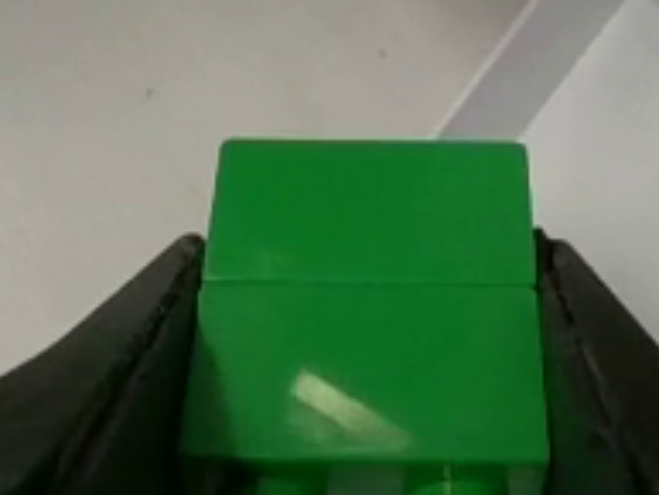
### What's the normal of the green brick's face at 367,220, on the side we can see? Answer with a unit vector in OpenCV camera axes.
(-0.05, -0.65, -0.76)

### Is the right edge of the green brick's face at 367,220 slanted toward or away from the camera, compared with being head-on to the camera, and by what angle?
2 degrees toward the camera

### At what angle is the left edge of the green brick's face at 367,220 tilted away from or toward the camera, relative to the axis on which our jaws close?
0 degrees

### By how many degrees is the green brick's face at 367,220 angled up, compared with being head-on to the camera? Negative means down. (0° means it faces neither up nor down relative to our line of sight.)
42

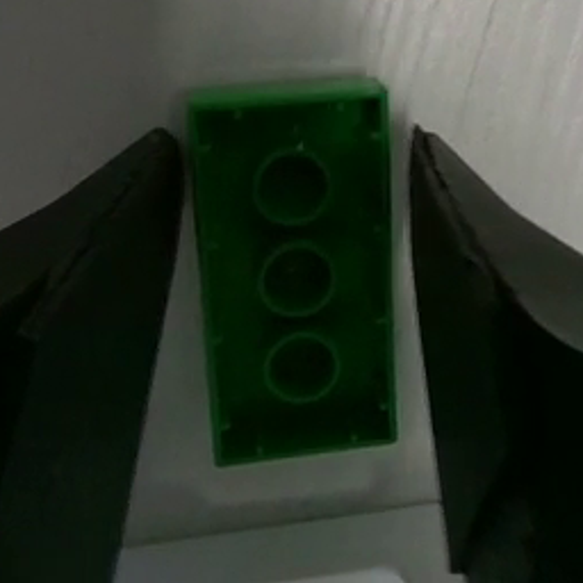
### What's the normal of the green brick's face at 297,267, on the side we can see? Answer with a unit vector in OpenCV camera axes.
(0.08, 0.45, -0.89)

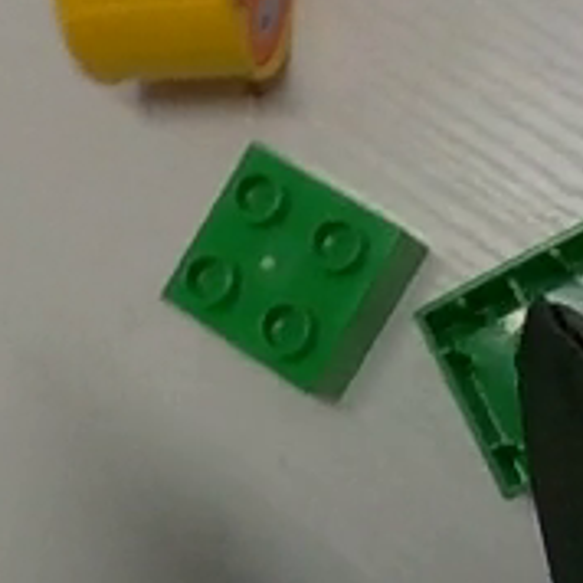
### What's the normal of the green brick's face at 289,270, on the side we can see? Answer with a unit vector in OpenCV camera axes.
(-0.33, -0.12, -0.94)

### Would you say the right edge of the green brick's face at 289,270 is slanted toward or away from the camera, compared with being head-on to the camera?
toward the camera

